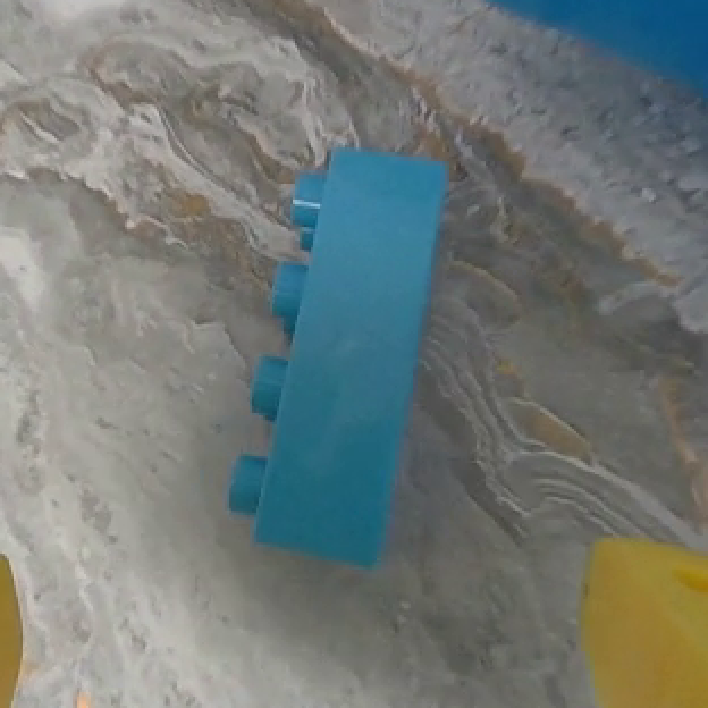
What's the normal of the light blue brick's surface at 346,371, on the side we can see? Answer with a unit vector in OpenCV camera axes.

x=-0.02, y=-0.15, z=-0.99

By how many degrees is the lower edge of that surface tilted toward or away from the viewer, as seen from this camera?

8 degrees toward.

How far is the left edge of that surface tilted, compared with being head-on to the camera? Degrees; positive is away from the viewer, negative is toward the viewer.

2

